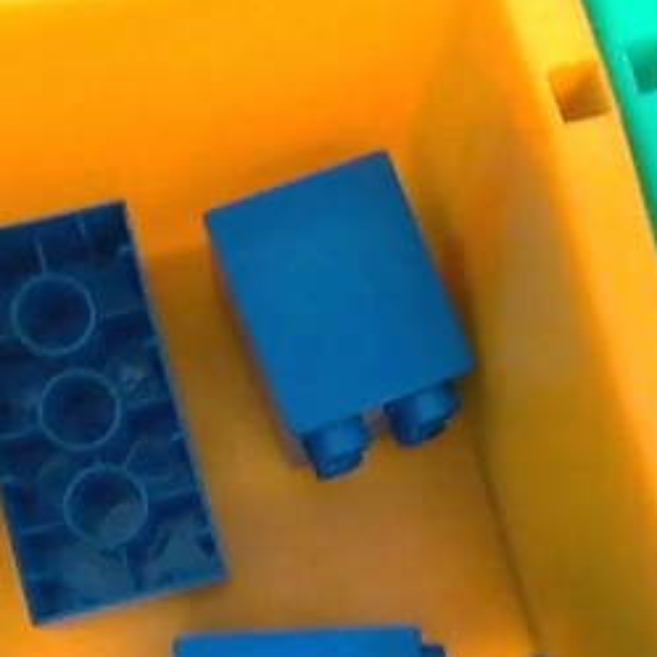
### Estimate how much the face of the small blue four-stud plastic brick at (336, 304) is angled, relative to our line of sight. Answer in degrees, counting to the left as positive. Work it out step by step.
Normal (right, down, forward): x=0.05, y=-0.24, z=-0.97
Result: -4

